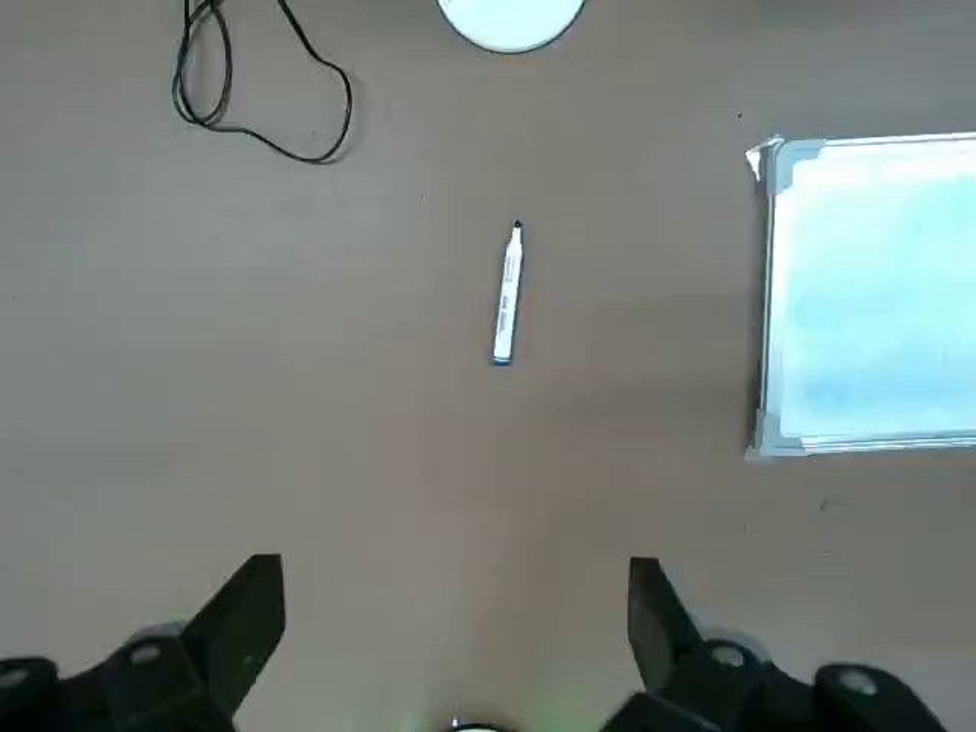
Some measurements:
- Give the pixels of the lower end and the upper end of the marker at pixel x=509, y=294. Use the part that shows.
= x=501, y=365 and x=517, y=221
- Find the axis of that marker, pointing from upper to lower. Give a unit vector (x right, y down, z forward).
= [-0.11, 0.99, 0.12]
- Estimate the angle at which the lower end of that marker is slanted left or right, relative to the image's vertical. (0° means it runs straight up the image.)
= 7° left
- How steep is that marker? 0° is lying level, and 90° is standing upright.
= 4°
